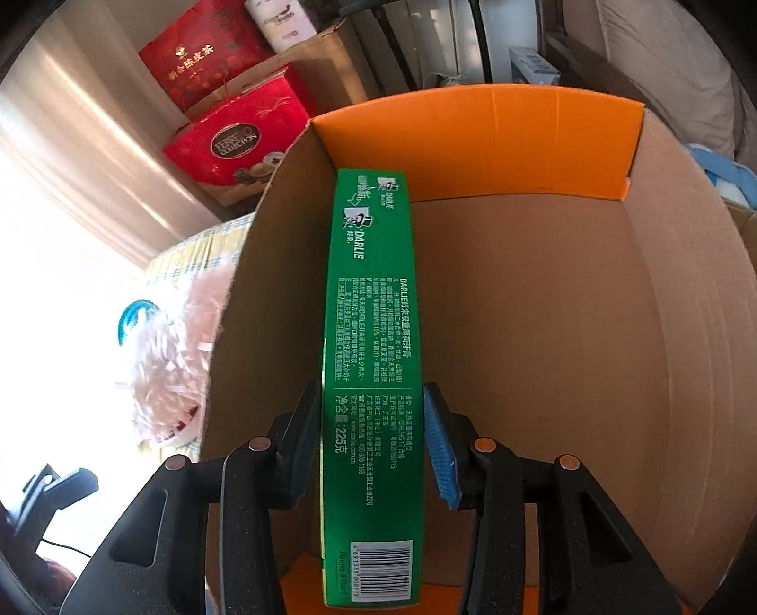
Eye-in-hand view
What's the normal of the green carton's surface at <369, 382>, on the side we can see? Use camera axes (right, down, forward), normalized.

[0.06, -0.38, -0.92]

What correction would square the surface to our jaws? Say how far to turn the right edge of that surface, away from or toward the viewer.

turn it toward the viewer by 2 degrees

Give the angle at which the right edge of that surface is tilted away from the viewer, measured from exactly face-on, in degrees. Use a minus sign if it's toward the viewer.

2

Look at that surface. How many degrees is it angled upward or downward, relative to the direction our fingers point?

upward by 36 degrees

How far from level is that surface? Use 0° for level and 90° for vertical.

22 degrees

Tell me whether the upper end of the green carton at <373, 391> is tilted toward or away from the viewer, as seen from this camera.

away from the viewer

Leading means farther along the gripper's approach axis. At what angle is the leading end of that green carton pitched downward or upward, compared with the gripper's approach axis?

upward by 54 degrees

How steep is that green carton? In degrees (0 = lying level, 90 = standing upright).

0 degrees

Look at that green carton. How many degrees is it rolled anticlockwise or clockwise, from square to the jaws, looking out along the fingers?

anticlockwise by 1 degree

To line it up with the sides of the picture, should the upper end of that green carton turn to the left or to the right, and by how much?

0 degrees

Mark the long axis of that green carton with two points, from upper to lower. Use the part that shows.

<371, 169> and <374, 607>

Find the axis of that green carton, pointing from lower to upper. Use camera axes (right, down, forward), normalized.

[-0.02, -0.93, 0.38]

